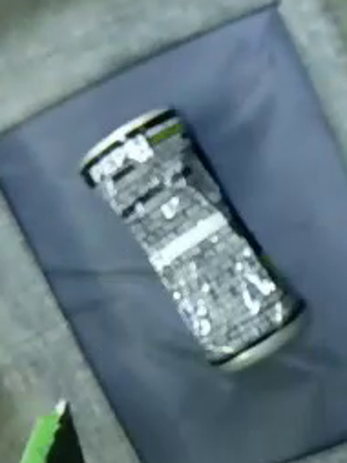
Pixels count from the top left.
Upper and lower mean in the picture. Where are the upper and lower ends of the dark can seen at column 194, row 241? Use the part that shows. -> column 122, row 126 and column 266, row 355
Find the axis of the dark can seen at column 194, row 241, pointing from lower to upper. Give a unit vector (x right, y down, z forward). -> x=-0.53, y=-0.85, z=0.00
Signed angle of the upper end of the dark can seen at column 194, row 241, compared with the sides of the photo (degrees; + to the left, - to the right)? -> 32
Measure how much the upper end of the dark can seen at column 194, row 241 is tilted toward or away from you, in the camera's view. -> toward by 2 degrees
